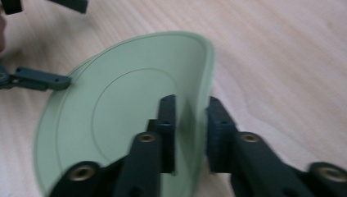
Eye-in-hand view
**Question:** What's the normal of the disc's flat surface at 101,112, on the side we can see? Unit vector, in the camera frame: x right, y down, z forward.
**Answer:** [-0.17, -0.31, -0.94]

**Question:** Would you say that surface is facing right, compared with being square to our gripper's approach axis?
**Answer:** no

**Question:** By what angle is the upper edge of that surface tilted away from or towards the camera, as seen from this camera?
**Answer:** away by 17 degrees

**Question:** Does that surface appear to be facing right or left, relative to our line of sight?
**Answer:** left

